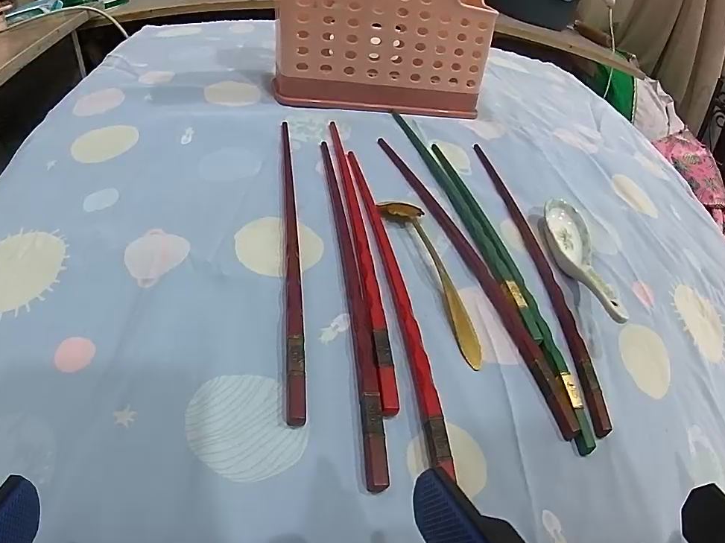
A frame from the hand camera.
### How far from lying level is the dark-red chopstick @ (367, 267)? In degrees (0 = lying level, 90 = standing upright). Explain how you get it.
Ends: upper (330, 121); lower (392, 416)
Axis, lower to upper (right, down, forward): [-0.13, -0.70, 0.70]
Up: [0.15, -0.70, -0.70]
Result: 1°.

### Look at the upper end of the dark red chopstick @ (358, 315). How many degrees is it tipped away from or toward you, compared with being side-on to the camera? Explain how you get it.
Ends: upper (322, 141); lower (379, 491)
Axis, lower to upper (right, down, forward): [-0.14, -0.70, 0.70]
Result: 47° away.

